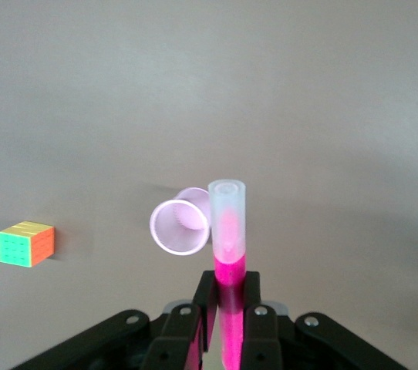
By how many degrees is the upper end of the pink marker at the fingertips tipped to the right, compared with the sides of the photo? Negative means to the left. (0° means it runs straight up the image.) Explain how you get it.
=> Ends: upper (228, 179); lower (232, 369)
Result: -1
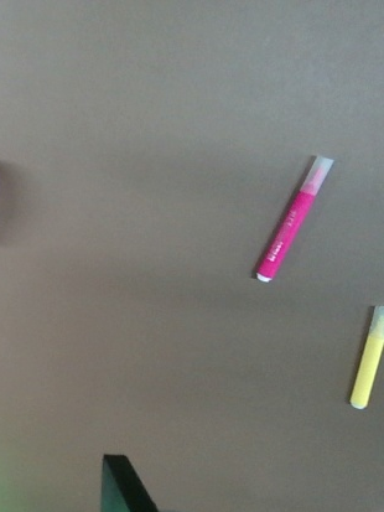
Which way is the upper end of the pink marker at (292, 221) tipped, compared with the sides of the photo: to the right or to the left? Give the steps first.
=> Ends: upper (326, 157); lower (261, 280)
Result: Right.
